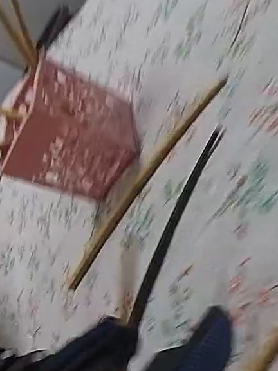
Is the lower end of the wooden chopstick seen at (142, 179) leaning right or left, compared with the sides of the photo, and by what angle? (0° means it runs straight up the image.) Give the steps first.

Ends: lower (70, 289); upper (227, 77)
Result: 36° left.

